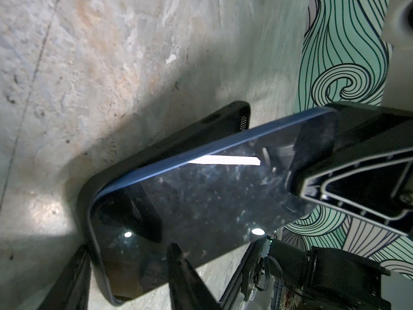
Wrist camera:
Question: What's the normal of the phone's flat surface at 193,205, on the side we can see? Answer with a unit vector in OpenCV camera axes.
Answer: [0.59, 0.34, -0.73]

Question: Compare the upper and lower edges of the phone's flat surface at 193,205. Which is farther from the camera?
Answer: The lower edge

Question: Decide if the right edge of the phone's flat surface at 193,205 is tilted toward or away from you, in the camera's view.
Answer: Away from me

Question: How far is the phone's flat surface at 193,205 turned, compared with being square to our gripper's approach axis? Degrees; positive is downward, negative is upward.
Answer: -10

